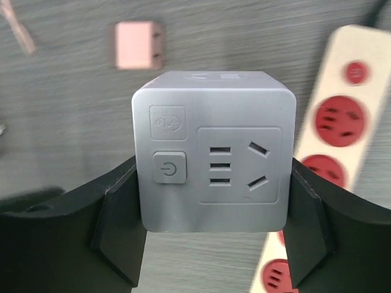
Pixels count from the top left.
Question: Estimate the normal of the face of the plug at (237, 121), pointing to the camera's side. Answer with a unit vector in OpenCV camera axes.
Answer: x=-0.07, y=0.33, z=-0.94

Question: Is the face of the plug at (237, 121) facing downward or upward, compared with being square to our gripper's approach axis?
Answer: Up.

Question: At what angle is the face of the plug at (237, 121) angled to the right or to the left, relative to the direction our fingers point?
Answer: Right by 1 deg.

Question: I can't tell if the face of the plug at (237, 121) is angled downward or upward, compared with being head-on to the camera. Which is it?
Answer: Down.

